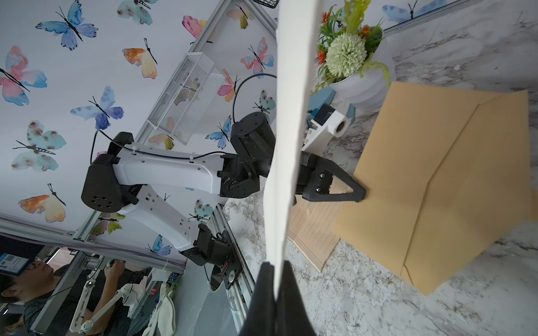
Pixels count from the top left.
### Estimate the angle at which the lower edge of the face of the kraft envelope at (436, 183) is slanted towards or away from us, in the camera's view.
Towards by 5°.

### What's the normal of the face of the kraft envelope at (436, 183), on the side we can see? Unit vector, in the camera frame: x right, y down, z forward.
(-0.72, -0.15, -0.68)

